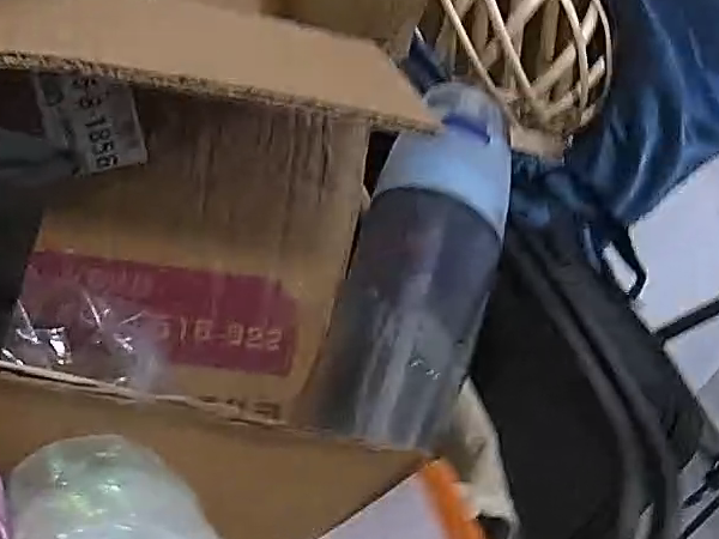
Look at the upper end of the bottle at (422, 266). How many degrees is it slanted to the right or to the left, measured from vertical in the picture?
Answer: Right by 17°.
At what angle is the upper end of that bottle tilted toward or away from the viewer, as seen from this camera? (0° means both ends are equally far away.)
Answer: Away by 25°.
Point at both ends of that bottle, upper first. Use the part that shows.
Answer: (472, 85) and (363, 445)
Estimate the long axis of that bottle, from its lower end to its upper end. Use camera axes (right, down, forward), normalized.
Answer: [0.31, -0.87, 0.38]
